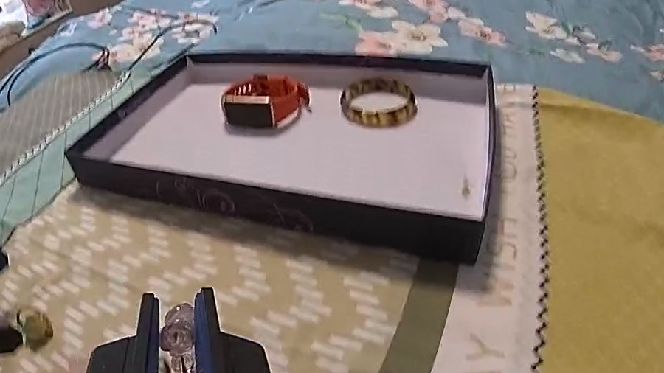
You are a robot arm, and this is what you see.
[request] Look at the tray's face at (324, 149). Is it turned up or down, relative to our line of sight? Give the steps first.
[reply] Normal (right, down, forward): [-0.08, -0.76, -0.64]
Result: up
